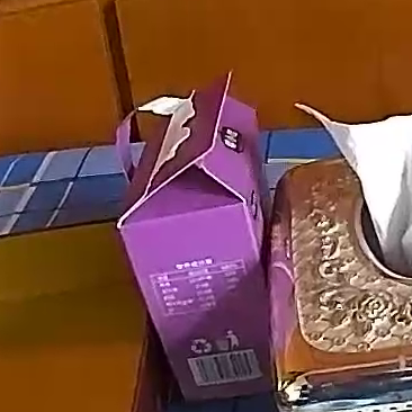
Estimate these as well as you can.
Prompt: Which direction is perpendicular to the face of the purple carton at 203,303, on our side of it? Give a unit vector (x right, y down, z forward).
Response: [-0.04, 0.50, -0.87]

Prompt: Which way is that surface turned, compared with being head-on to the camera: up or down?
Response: Down.

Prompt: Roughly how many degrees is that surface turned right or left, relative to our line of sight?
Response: Left by 2°.

